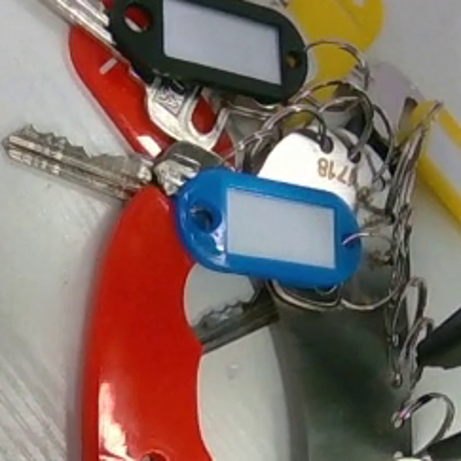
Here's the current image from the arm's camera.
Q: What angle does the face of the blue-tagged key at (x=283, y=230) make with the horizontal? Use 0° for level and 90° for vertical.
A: 4°
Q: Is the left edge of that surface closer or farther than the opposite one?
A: closer
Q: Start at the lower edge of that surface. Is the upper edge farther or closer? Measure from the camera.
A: farther
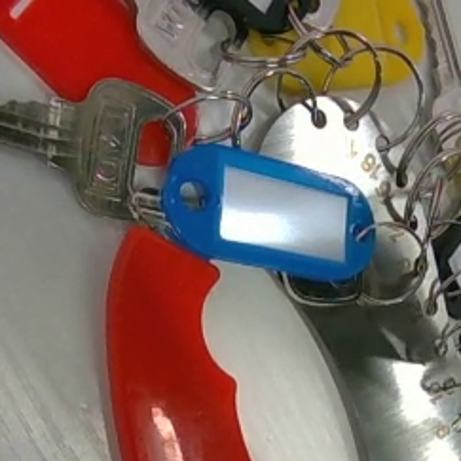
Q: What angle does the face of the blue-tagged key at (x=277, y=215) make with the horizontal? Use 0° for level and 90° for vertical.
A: 1°
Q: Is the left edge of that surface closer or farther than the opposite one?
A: closer
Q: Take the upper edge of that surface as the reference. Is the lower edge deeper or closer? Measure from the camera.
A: closer
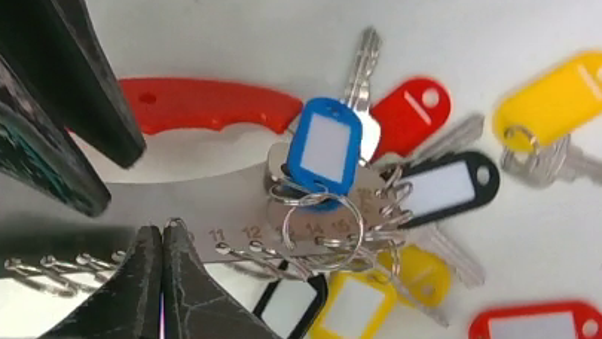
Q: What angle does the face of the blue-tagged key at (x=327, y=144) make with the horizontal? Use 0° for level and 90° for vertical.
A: 44°
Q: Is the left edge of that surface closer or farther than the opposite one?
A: closer
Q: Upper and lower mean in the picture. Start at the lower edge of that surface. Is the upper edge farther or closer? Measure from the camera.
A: farther
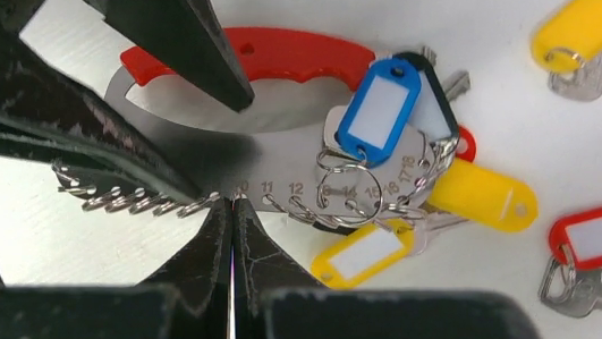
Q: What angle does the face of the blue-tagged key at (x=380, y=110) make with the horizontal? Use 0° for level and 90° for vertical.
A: 21°
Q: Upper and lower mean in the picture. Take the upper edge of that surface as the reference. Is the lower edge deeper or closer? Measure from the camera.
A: closer
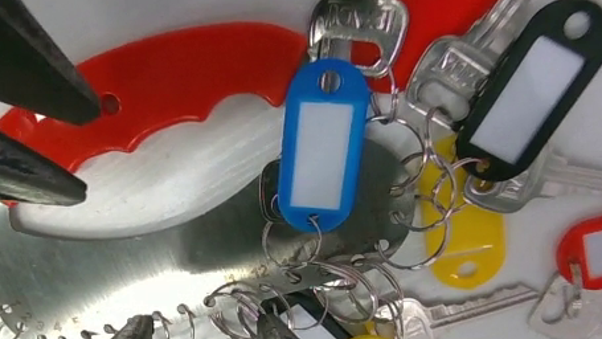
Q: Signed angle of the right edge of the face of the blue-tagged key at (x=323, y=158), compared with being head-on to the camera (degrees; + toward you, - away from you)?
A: -3
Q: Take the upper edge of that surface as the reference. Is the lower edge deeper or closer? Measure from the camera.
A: deeper
